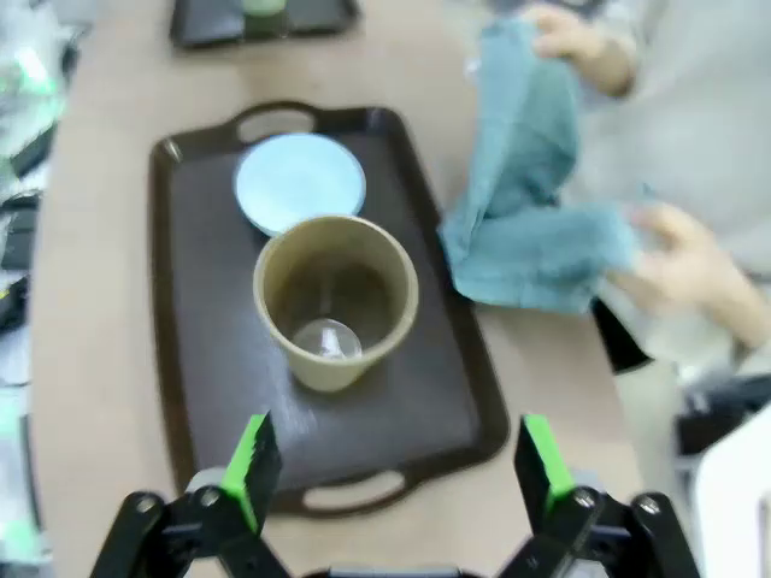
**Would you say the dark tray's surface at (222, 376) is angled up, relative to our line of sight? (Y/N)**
Y

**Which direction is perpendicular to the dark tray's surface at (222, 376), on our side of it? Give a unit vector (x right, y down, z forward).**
(0.17, -0.38, -0.91)

